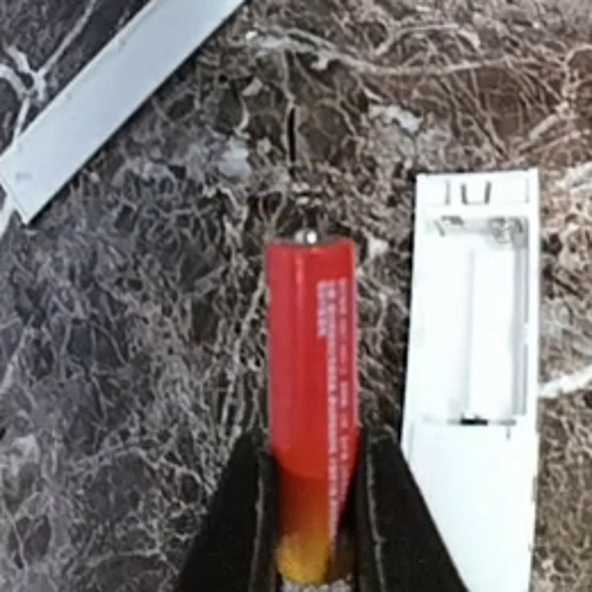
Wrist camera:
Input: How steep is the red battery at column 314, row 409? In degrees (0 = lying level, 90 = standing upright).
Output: 18 degrees.
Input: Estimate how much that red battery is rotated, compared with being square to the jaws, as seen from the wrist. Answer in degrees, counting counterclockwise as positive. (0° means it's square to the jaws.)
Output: -1
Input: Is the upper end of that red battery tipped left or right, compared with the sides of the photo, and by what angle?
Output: 0 degrees.
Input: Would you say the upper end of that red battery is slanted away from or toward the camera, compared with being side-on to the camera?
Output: Toward.
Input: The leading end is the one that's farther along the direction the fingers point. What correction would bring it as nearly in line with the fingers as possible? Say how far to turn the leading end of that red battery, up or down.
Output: Turn it down by 55 degrees.
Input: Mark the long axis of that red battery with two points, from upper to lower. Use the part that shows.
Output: column 314, row 235 and column 313, row 584
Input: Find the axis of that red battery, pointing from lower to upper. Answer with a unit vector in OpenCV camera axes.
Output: x=0.00, y=-0.99, z=-0.12
